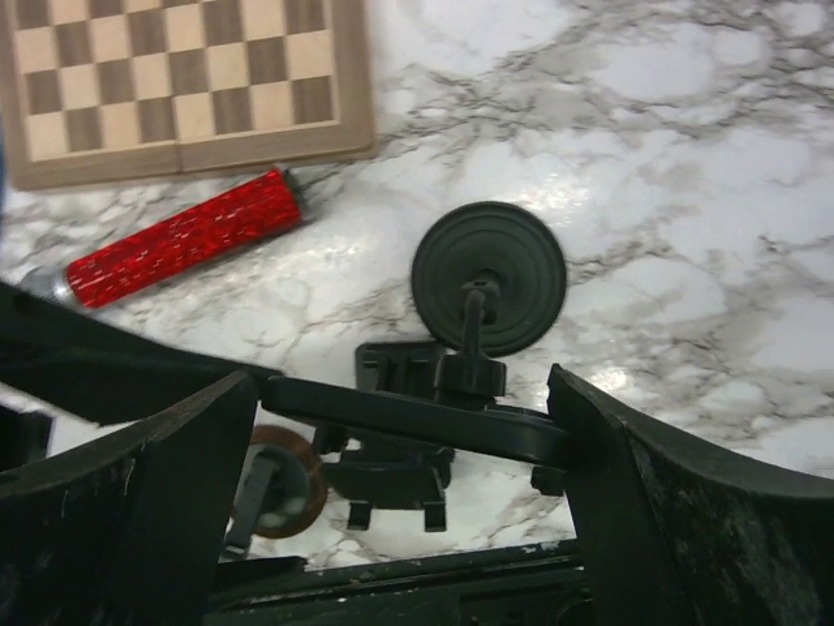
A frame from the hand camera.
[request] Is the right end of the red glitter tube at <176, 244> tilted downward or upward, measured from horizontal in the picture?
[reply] up
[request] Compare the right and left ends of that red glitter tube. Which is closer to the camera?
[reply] right
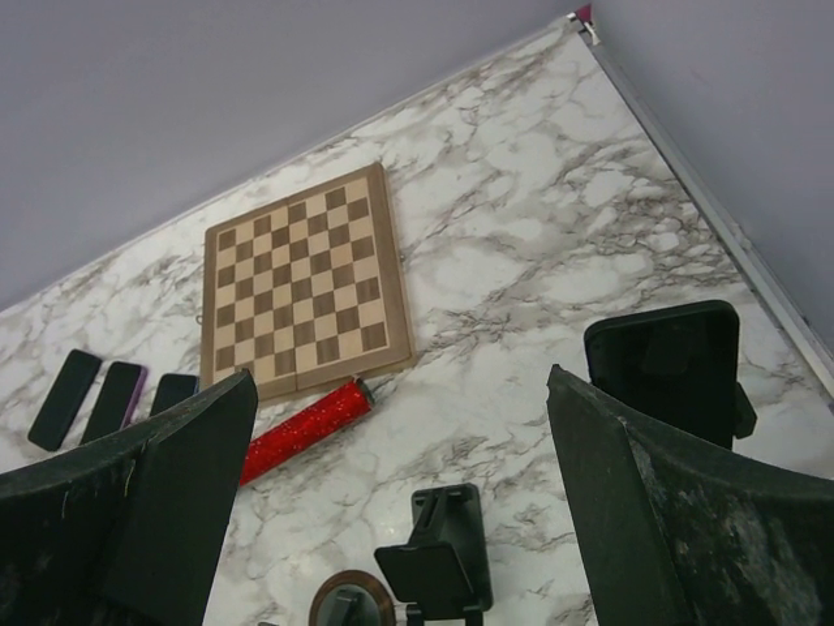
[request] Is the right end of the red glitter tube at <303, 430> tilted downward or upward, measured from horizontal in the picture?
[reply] up
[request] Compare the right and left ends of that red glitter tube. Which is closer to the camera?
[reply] right
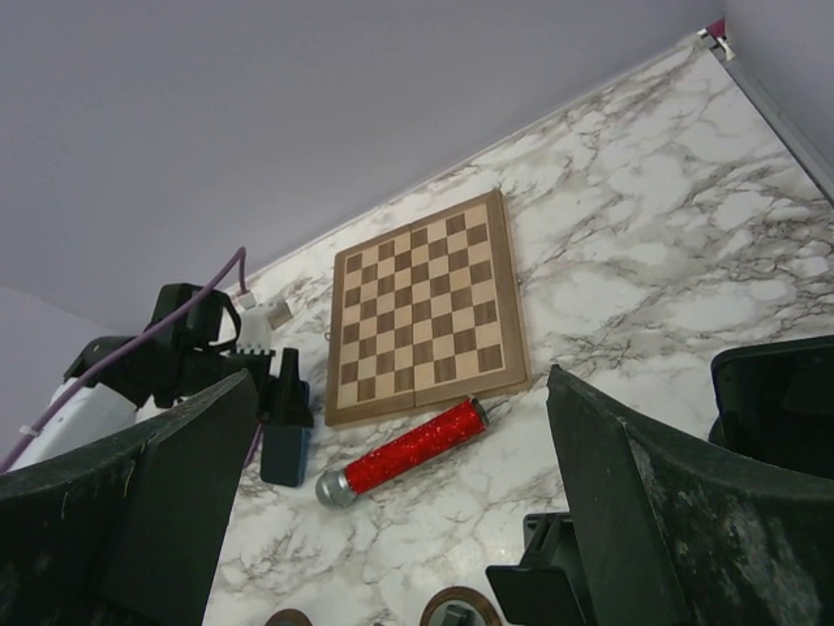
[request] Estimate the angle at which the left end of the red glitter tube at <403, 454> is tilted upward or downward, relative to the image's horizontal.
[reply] down by 28 degrees
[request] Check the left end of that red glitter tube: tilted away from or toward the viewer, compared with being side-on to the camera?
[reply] away
